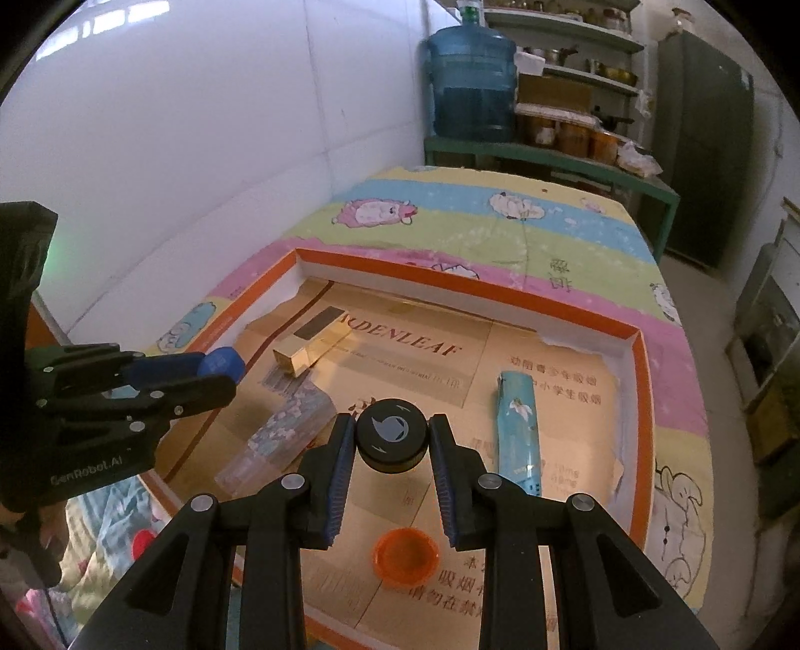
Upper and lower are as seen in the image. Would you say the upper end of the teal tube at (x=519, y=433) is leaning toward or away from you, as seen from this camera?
Away.
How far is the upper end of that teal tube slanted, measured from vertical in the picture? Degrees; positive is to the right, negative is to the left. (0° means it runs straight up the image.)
-4
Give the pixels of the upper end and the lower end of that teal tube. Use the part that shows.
(x=513, y=369) and (x=522, y=498)
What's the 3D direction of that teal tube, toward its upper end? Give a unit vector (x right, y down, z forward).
(0.11, -0.73, 0.68)
